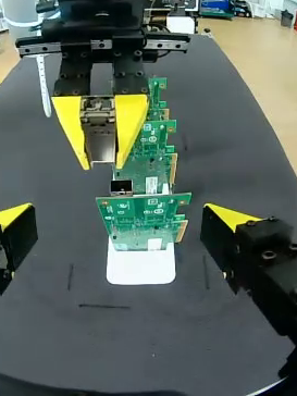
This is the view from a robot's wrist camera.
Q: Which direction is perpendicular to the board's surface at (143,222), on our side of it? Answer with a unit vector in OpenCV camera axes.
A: (0.04, 0.86, -0.51)
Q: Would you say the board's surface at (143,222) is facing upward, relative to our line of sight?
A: No
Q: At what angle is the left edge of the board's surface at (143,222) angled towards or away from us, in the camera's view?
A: Towards by 3 degrees
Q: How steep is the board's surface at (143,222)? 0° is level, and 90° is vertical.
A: 90 degrees
